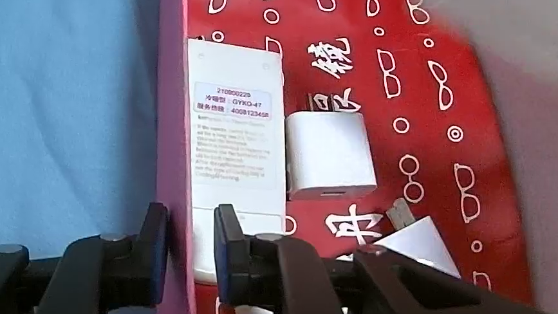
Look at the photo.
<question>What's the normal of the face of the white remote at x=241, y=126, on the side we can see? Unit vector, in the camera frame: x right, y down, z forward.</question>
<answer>(0.32, -0.42, -0.85)</answer>
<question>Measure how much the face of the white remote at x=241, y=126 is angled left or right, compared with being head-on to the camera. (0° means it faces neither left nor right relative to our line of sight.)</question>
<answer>16° right</answer>
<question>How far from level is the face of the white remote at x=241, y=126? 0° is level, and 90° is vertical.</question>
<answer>3°</answer>
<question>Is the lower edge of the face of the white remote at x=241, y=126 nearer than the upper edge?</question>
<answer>Yes</answer>
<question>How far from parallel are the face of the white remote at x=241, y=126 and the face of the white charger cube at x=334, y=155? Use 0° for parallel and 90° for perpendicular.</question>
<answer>4°</answer>
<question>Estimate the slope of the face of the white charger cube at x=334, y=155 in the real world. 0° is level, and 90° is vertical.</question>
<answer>4°</answer>
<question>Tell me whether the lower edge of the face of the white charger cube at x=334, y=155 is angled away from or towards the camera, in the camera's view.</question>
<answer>Towards</answer>
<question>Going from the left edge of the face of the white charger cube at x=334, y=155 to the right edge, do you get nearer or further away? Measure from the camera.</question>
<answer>Further away</answer>
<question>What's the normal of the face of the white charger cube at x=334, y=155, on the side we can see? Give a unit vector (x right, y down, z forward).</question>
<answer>(0.32, -0.36, -0.88)</answer>
